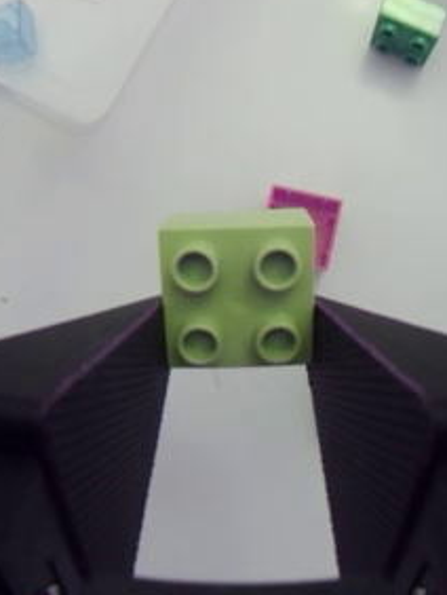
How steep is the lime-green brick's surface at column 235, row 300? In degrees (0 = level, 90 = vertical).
16°.
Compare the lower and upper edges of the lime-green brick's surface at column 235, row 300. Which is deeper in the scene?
Lower.
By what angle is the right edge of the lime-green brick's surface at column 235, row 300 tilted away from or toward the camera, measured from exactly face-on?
1° toward.
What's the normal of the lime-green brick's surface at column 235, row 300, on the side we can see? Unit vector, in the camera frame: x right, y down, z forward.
(-0.05, 0.30, -0.95)
